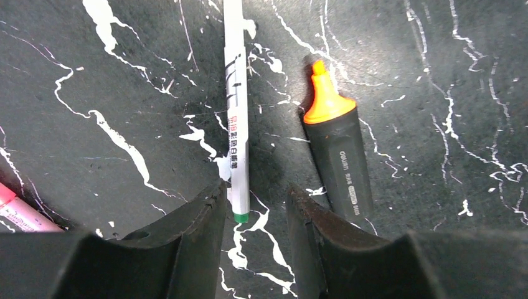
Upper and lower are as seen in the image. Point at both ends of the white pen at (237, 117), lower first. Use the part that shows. (242, 223) and (232, 0)
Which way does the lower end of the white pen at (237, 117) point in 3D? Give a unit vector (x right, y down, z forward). [0.01, 0.93, 0.37]
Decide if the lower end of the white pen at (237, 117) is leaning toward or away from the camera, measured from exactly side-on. away from the camera
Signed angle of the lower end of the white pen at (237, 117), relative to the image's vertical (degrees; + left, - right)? -2
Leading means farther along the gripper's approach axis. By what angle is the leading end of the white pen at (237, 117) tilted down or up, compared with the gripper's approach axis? 62 degrees up
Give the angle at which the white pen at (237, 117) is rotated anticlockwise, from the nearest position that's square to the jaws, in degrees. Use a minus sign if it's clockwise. 1
